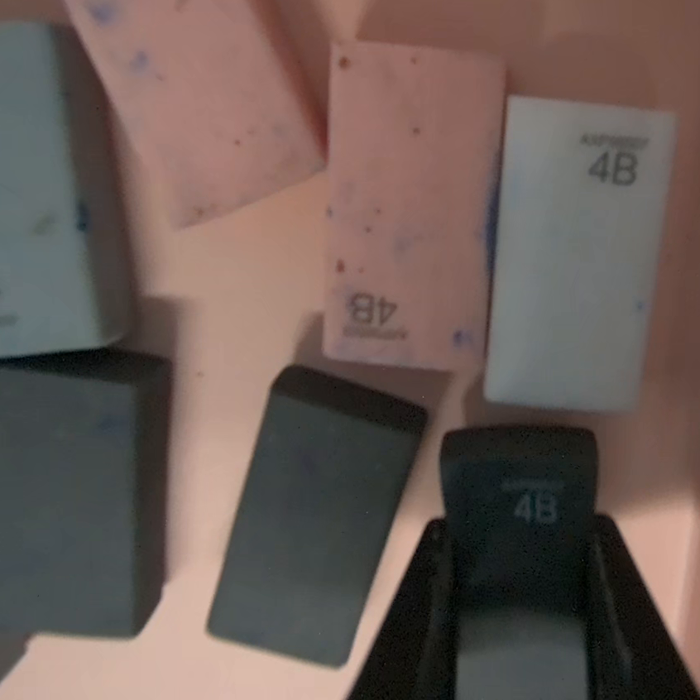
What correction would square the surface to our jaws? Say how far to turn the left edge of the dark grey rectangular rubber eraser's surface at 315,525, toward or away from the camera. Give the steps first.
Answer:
Normal (right, down, forward): [-0.25, 0.38, -0.89]
Line between the fingertips: [0.96, 0.04, -0.26]
Result: Turn it 1 deg away from the camera
